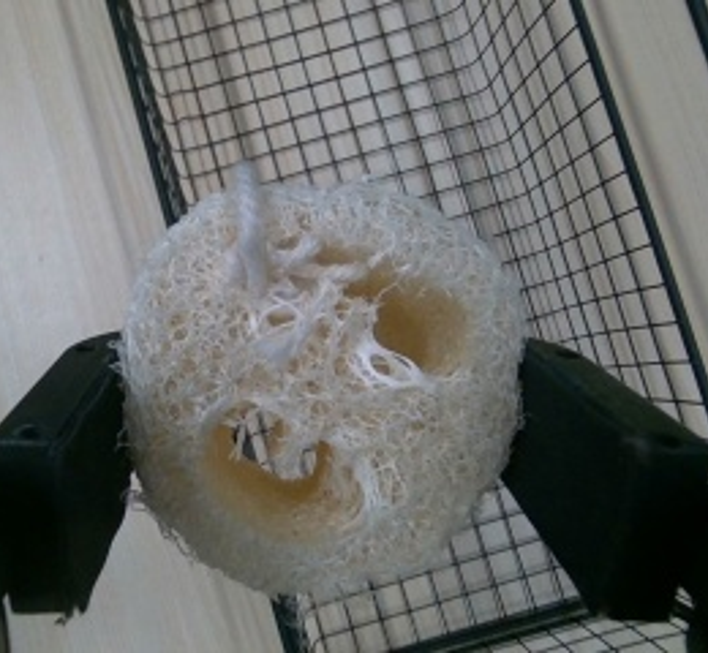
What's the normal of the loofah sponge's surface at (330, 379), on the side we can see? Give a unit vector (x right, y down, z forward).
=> [0.23, 0.12, -0.97]
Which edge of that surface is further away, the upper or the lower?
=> The lower edge.
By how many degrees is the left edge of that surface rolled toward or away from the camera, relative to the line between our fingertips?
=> Toward the camera by 4°.
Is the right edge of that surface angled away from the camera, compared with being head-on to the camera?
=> Yes.
